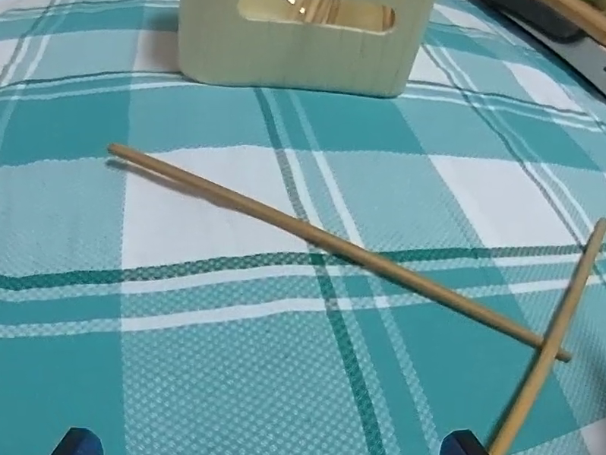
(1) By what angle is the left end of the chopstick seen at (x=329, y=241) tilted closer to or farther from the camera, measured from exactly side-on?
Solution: 7° farther
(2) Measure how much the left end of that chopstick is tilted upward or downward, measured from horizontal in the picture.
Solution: 25° up
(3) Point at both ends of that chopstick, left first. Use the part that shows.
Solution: (x=107, y=148) and (x=545, y=348)
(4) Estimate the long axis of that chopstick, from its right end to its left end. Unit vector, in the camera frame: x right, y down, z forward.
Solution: (-0.90, -0.40, 0.16)
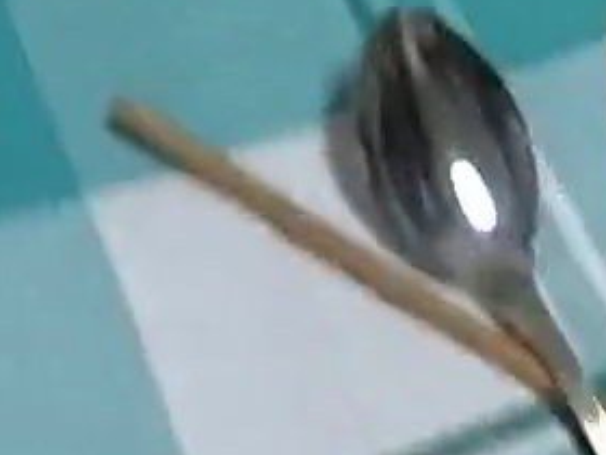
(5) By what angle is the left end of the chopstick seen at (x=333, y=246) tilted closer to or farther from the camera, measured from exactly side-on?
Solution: 7° farther
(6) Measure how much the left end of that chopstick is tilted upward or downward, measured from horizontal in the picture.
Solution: 32° up
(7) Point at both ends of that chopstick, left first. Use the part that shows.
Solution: (x=112, y=106) and (x=555, y=384)
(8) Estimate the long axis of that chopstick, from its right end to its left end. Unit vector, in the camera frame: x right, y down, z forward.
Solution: (-0.84, -0.53, 0.15)
